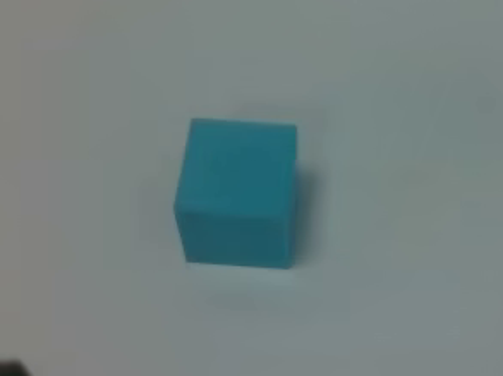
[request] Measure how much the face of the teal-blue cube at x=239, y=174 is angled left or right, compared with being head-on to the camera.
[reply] 4 degrees left
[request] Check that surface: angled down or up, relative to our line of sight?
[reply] up
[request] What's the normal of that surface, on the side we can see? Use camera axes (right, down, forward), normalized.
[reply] (-0.05, -0.54, -0.84)
